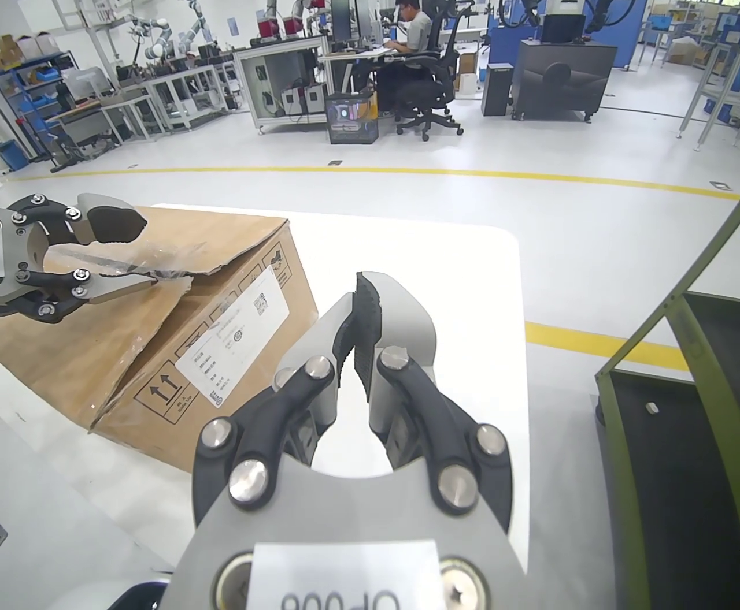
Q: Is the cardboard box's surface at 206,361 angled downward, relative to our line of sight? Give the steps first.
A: Normal (right, down, forward): x=0.93, y=0.19, z=-0.32
Result: yes
